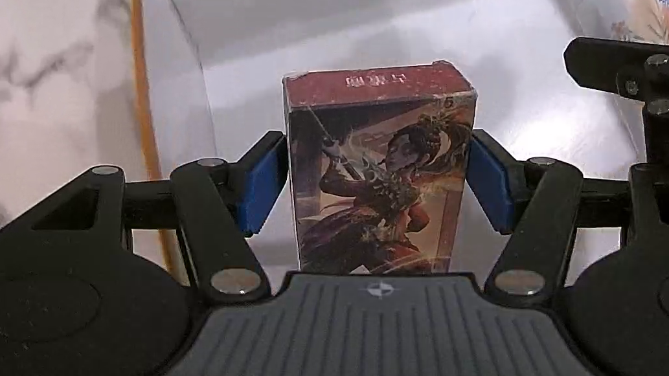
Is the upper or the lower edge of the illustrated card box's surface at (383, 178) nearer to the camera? Upper.
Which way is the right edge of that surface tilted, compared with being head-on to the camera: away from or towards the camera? Away.
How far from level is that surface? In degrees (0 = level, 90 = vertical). 48 degrees.
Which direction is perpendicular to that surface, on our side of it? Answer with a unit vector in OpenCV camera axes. x=0.08, y=0.56, z=-0.83
